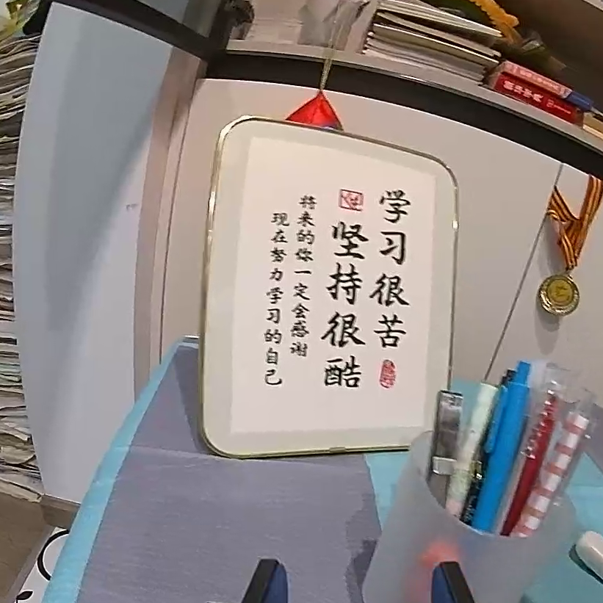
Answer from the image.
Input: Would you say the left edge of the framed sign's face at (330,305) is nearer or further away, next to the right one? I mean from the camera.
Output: Nearer.
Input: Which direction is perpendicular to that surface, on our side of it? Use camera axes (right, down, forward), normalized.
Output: (0.31, -0.11, -0.94)
